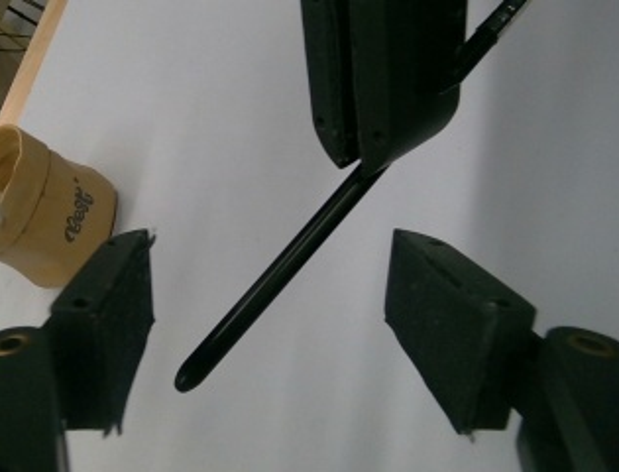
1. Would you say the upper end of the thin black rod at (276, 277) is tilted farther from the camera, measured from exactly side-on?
yes
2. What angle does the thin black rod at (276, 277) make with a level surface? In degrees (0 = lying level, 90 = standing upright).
12°
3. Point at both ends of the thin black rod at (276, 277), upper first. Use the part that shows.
(373, 165) and (178, 388)
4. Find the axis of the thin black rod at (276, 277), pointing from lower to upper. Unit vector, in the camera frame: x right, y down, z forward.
(0.63, -0.73, 0.26)
